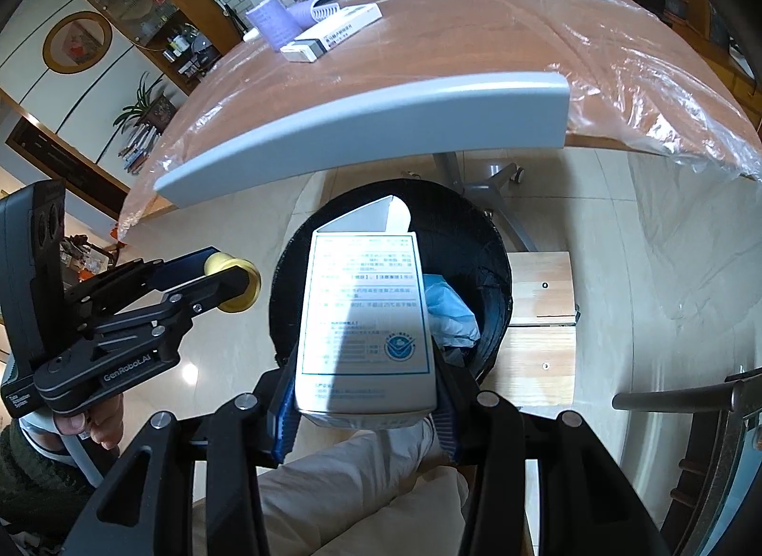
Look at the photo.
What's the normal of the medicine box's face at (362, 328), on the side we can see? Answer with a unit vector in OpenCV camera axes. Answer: x=-0.01, y=-0.55, z=-0.83
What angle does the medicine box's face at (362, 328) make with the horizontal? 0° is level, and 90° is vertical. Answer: 23°
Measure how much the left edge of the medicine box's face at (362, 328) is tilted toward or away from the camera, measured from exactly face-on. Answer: away by 4°
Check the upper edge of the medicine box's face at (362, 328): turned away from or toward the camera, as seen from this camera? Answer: away
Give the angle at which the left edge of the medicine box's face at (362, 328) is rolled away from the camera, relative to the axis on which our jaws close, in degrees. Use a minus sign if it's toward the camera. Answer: 3
